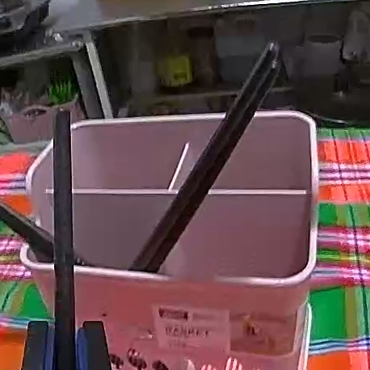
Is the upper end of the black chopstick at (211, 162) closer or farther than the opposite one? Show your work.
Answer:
Ends: upper (278, 46); lower (139, 276)
Axis, lower to upper (right, down, forward): x=0.41, y=-0.68, z=-0.61
Result: Closer
